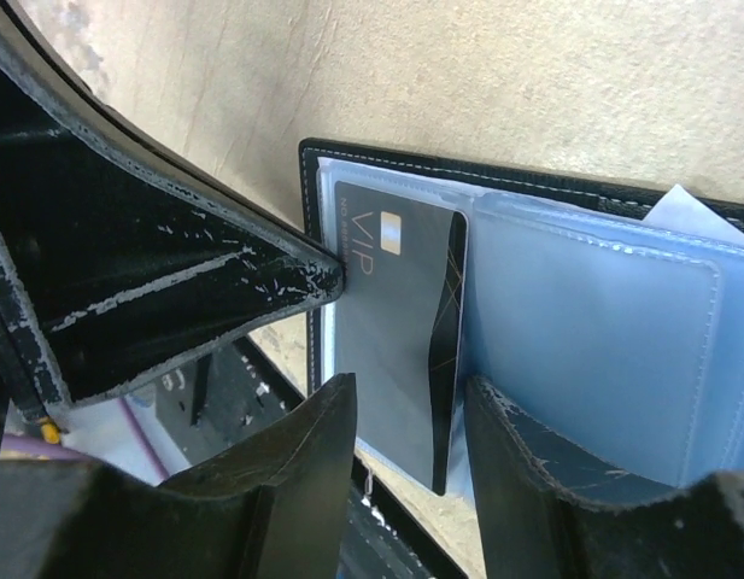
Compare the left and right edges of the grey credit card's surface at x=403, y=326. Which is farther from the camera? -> Left
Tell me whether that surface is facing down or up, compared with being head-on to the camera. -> Down
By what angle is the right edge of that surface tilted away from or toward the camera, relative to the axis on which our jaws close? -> Toward by 45°
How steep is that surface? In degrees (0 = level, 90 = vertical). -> 5°
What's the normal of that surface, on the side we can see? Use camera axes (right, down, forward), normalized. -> [-0.76, 0.23, -0.61]
